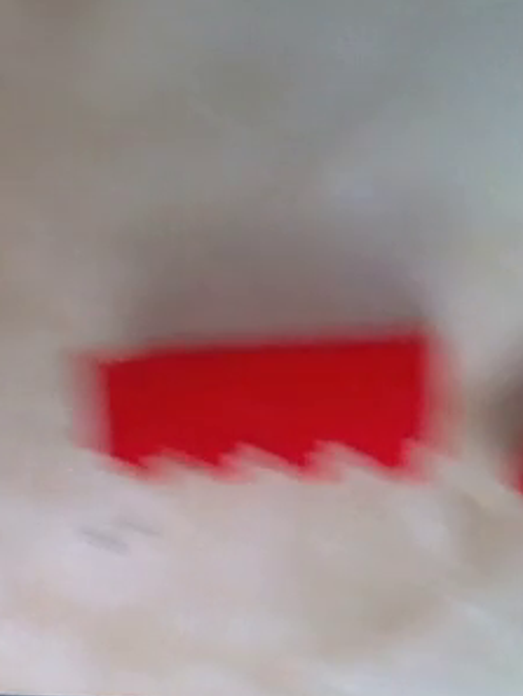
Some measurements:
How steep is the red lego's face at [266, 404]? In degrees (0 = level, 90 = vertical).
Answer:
5°
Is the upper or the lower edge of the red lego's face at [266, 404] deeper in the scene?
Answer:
Lower
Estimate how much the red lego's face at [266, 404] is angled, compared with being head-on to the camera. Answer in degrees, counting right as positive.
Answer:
-10
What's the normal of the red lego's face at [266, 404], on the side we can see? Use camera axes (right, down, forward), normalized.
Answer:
(-0.17, 0.14, -0.98)
